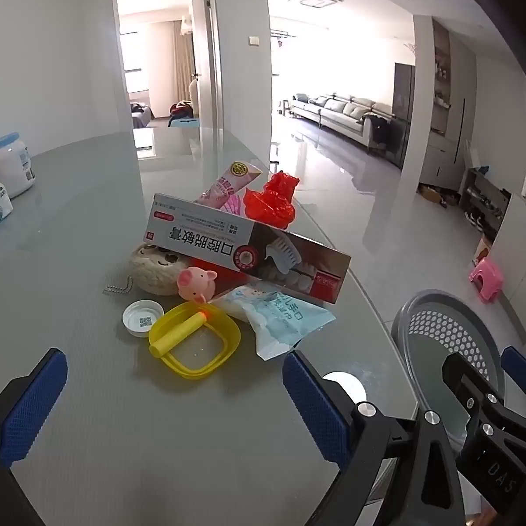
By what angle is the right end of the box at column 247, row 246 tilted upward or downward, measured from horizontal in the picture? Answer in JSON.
{"direction": "down", "degrees": 19}
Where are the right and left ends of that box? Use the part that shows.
column 343, row 282 and column 148, row 215
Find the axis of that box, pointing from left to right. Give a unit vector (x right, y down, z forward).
[0.94, 0.32, 0.09]
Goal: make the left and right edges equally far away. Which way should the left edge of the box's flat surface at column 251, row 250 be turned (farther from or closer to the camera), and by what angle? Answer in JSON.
{"turn": "farther", "degrees": 1}
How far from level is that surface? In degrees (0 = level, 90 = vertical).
57 degrees
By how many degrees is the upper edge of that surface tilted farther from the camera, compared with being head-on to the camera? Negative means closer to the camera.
-4
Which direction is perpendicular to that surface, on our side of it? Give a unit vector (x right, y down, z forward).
[0.06, 0.11, -0.99]
